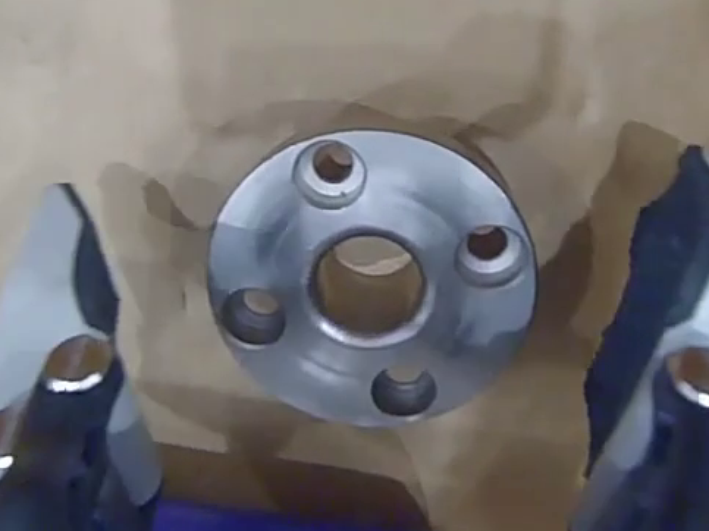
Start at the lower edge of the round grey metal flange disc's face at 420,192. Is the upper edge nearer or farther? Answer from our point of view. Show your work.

Normal (right, down, forward): (-0.08, 0.35, -0.93)
Result: Nearer

